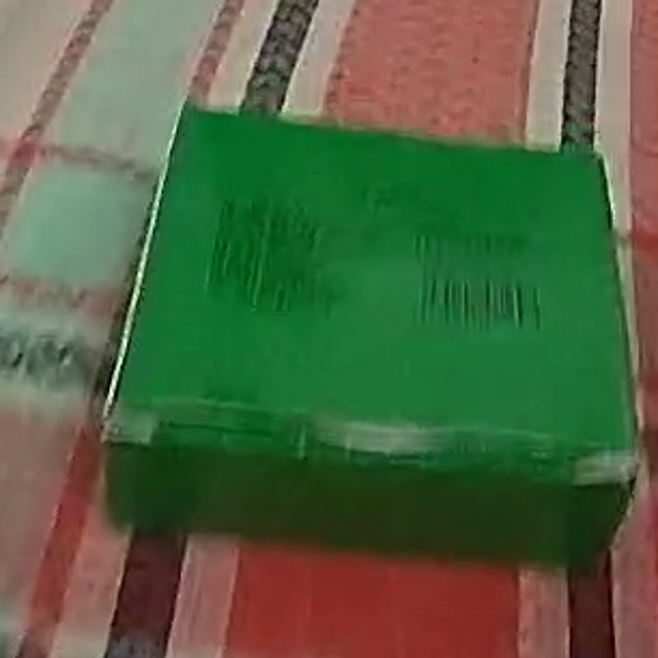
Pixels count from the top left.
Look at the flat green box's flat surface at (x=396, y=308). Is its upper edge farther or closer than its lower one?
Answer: Farther
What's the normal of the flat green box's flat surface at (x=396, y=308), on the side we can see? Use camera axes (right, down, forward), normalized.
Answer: x=0.07, y=-0.74, z=-0.67
